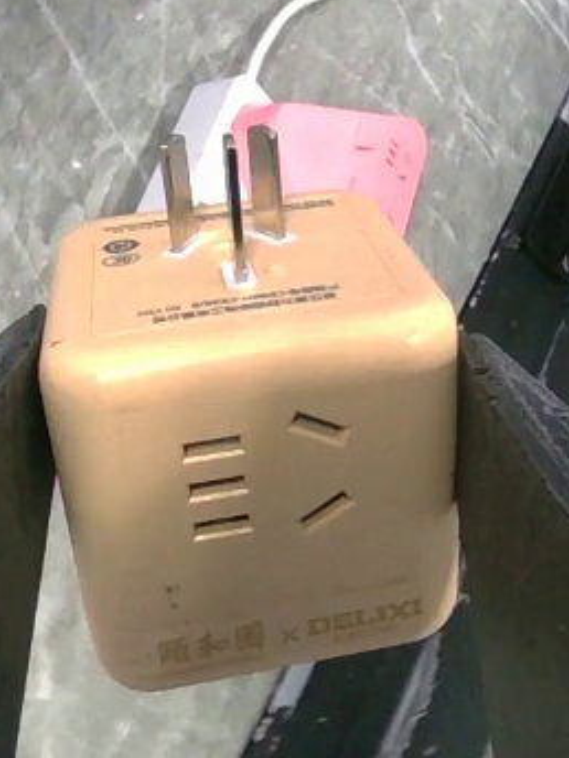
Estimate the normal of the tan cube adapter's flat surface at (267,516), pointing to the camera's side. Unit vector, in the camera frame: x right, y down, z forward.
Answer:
(0.15, 0.50, -0.85)
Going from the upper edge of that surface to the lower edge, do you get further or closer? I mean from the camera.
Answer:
further
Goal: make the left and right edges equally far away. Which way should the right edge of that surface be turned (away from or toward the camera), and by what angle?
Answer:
turn it toward the camera by 10°
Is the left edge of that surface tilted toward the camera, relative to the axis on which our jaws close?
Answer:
yes
